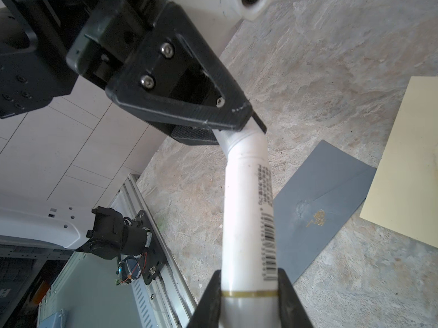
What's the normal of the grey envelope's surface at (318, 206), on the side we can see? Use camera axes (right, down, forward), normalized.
(-0.62, -0.43, -0.66)
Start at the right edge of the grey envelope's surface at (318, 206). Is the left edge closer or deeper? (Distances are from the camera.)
deeper
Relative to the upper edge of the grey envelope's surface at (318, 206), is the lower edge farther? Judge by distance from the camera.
no
